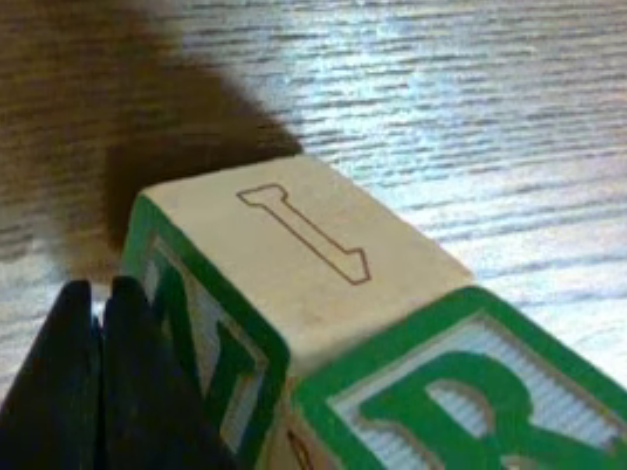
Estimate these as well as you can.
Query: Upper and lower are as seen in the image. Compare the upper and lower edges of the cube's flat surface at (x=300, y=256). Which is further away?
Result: the upper edge
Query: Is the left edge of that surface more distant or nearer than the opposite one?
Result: nearer
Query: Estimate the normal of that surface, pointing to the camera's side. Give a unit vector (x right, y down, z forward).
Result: x=0.22, y=-0.80, z=-0.55
